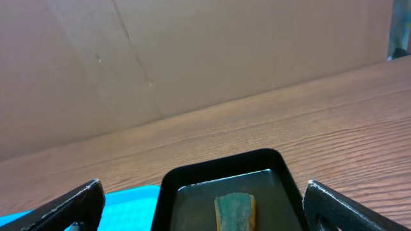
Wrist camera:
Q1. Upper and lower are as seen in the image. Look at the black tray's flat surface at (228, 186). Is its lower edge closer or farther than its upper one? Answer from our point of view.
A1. Closer

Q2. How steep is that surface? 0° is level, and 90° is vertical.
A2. 1 degree

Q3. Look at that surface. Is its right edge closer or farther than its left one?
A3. Closer

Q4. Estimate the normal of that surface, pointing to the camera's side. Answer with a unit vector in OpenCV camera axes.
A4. [-0.29, -0.85, -0.43]

